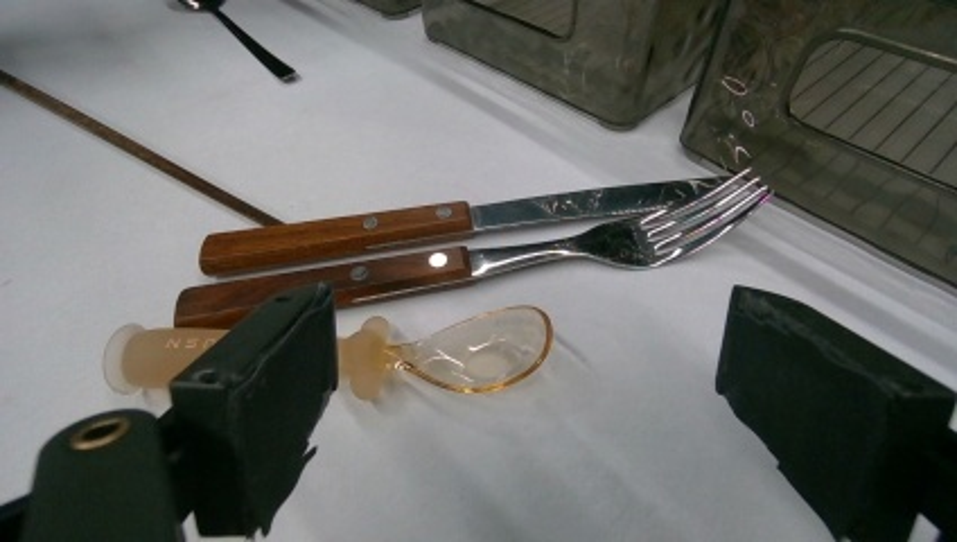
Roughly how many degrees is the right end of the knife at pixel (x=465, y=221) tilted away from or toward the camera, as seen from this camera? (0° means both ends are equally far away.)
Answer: Away by 7°
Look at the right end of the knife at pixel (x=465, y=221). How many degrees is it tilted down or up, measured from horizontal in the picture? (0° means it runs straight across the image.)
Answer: Up by 8°
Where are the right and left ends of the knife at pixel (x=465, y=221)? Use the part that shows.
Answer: (x=728, y=184) and (x=198, y=258)
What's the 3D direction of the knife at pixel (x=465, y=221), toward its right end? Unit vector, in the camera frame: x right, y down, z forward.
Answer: [0.98, -0.15, 0.11]
